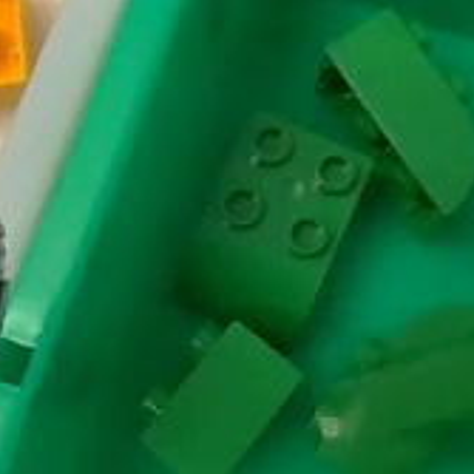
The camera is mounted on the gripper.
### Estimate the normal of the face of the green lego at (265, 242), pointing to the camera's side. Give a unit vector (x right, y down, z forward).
(-0.02, -0.14, -0.99)

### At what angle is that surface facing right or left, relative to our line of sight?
0°

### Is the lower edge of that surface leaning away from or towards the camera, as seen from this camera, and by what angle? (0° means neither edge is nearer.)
Towards by 8°

